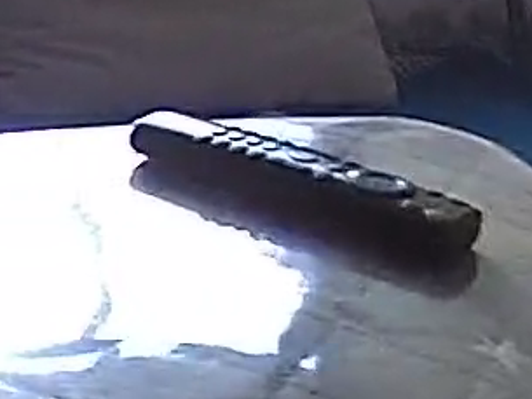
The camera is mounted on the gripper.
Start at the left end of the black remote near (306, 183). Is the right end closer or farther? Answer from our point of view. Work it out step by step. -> Ends: right (477, 243); left (131, 132)
Axis, left to right (right, down, forward): [0.85, 0.23, -0.48]
Result: Closer
